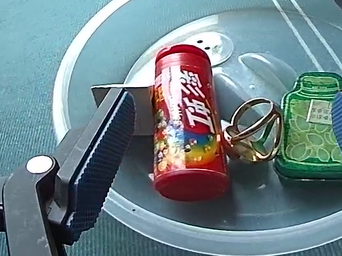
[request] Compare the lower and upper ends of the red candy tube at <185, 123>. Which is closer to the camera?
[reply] The lower end
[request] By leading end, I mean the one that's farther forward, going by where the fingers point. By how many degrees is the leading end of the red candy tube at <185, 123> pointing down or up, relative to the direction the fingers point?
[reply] Up by 20°
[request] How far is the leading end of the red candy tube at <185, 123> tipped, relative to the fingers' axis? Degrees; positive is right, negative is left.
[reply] -9
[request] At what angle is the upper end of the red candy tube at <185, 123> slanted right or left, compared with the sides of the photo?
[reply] Left by 5°
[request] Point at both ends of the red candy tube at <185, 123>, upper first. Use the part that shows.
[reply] <179, 44> and <192, 201>
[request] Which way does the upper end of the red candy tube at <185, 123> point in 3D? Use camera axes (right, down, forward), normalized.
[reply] [-0.03, -0.82, 0.57]
